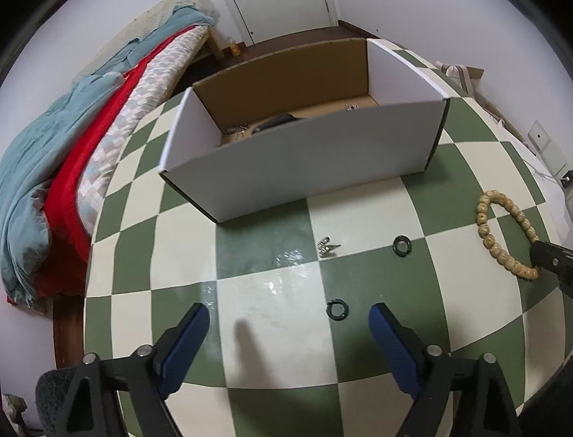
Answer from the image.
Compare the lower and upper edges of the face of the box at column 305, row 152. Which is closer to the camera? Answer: upper
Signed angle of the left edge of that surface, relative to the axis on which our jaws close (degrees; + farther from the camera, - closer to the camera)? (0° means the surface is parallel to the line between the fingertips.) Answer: -9
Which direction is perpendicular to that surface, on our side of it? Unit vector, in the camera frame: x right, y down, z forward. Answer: x=0.15, y=0.86, z=-0.48
